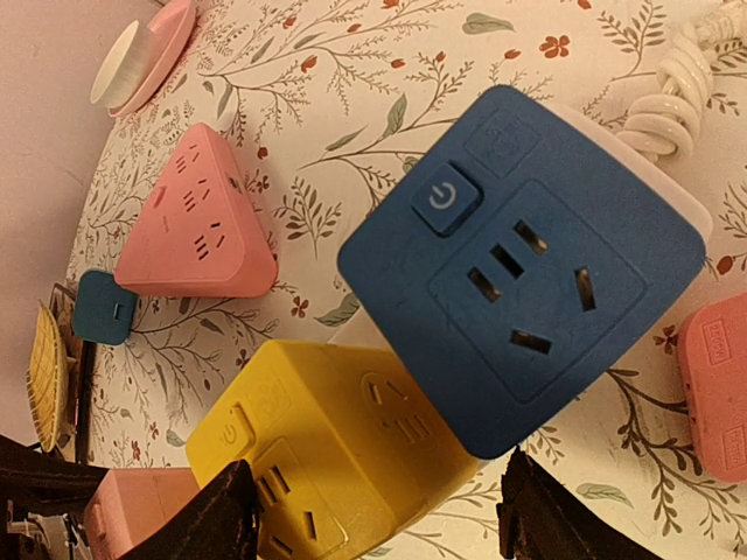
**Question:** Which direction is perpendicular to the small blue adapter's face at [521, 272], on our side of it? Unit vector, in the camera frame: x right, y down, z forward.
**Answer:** [-0.53, -0.17, -0.83]

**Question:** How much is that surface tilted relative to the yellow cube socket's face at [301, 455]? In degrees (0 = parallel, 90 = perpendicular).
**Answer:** 2 degrees

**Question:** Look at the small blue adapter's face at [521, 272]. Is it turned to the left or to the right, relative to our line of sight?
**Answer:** left

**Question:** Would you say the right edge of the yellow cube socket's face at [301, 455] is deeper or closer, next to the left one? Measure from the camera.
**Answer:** closer

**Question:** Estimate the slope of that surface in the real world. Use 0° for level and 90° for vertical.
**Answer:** 1 degree

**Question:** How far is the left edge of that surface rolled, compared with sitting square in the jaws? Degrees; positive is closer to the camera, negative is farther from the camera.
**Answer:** -29

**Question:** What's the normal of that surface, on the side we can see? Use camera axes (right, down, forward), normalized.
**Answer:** [-0.51, -0.20, -0.84]

